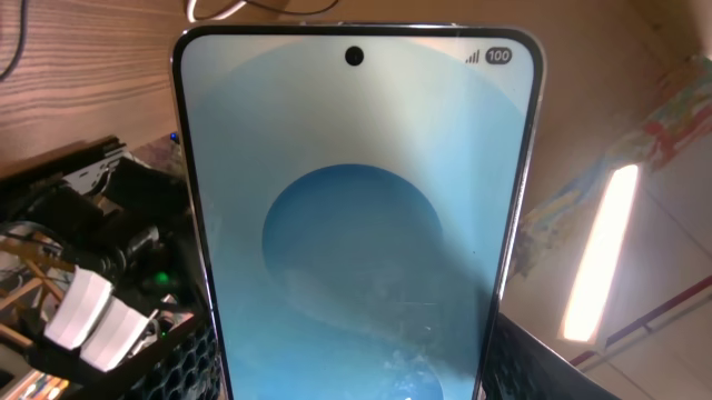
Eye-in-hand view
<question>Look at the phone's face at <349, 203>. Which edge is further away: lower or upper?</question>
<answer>the lower edge</answer>
